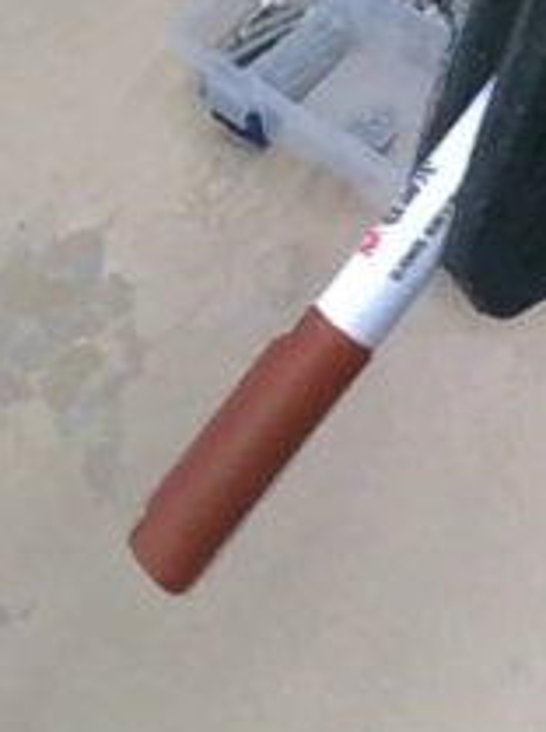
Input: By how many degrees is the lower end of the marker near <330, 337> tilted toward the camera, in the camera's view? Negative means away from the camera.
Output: -8
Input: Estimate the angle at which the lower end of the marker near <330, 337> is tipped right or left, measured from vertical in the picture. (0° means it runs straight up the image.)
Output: left by 37°
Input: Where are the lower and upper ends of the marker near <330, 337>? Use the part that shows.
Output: <148, 577> and <509, 102>
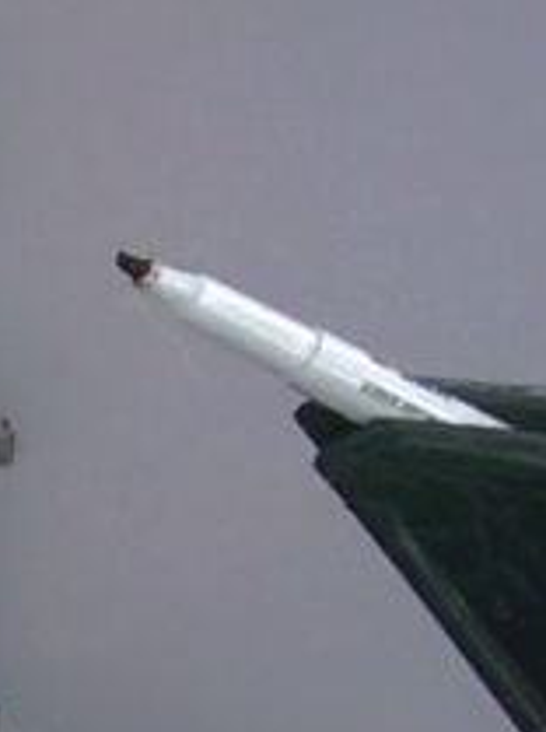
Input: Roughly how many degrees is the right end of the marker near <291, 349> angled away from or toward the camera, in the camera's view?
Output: away by 31°
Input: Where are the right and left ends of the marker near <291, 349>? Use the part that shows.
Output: <488, 445> and <113, 262>
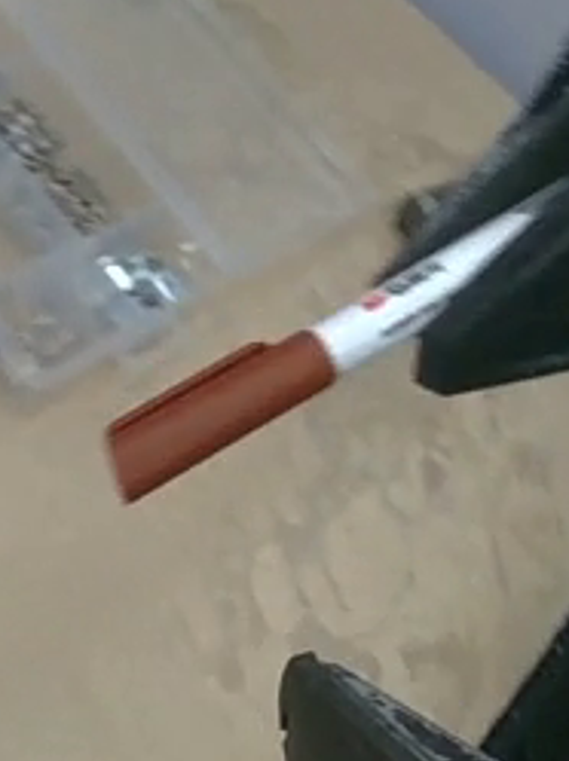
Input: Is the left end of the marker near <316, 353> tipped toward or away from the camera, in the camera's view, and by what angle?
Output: toward by 17°
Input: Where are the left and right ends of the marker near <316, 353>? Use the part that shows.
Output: <109, 475> and <543, 221>
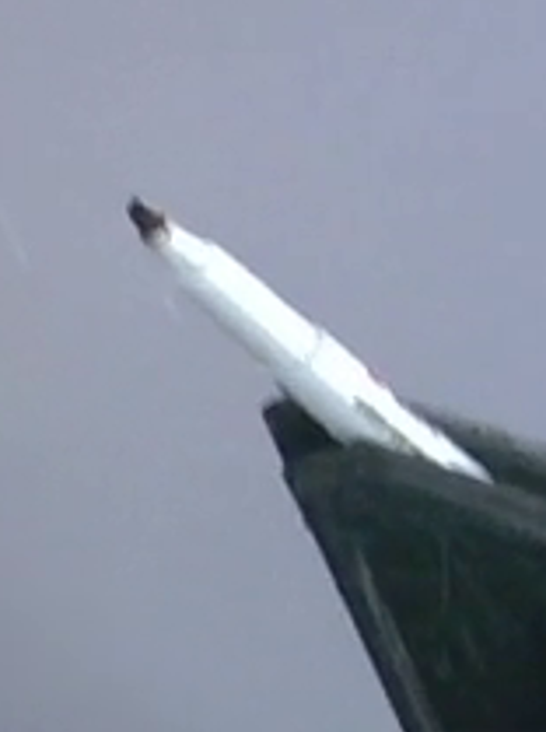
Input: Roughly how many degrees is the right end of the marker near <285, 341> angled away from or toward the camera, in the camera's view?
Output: away by 37°
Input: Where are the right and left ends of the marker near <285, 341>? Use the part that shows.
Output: <465, 493> and <125, 206>
